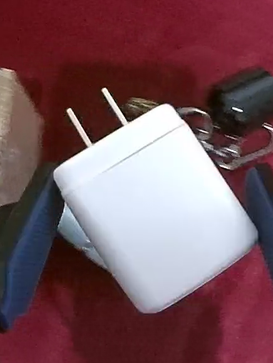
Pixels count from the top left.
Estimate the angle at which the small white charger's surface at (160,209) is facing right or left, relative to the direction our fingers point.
Right by 6 deg

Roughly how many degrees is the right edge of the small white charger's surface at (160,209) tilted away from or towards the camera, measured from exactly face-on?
Away from the camera by 5 deg

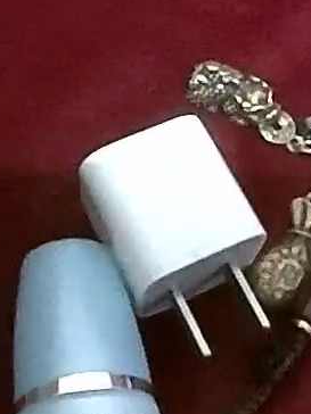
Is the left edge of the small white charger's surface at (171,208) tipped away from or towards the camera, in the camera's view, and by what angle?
Towards the camera by 2 deg

